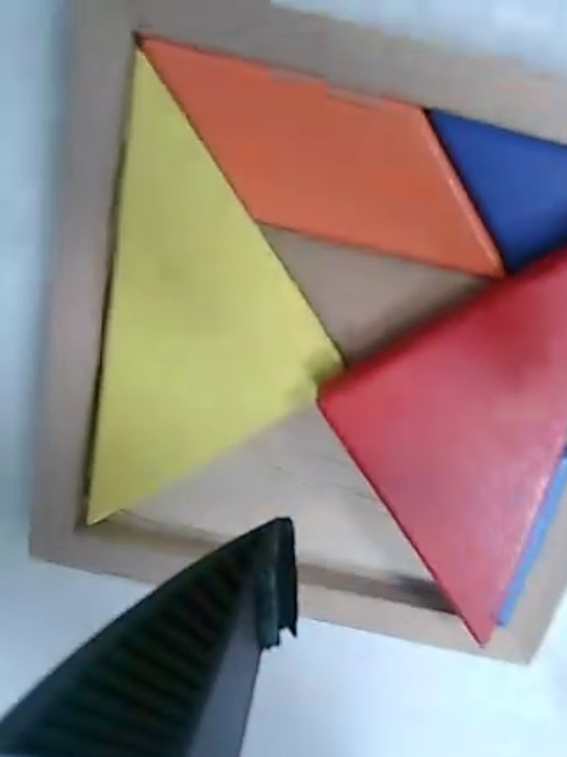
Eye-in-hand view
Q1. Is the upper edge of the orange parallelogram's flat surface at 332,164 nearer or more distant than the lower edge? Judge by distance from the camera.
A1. nearer

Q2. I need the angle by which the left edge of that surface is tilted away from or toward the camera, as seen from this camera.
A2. away by 2 deg

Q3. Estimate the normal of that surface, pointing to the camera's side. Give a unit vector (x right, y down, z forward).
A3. [-0.09, 0.41, -0.91]

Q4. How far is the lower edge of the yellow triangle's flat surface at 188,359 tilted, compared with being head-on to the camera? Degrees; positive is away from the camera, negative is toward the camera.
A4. 25

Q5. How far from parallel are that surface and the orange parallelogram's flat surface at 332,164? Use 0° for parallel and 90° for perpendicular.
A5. 5 deg

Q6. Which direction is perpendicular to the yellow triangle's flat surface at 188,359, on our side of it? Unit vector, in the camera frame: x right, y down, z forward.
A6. [-0.01, 0.44, -0.90]

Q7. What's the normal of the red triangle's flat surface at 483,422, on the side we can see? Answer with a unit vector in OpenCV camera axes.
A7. [-0.05, 0.39, -0.92]

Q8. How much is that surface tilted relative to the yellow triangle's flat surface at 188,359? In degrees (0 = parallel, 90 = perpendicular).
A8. 4 deg

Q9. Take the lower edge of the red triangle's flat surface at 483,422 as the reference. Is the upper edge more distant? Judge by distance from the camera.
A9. nope

